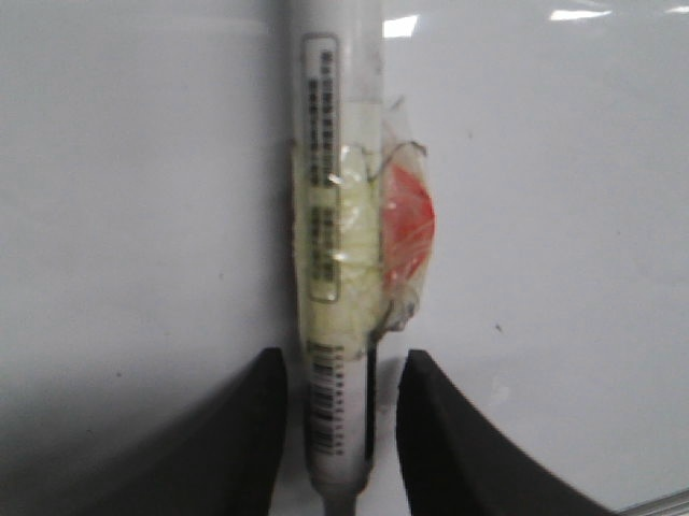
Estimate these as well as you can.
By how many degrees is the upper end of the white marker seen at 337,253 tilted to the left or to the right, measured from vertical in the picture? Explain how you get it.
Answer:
Ends: upper 334,0; lower 339,515
Result: Left by 1 degree.
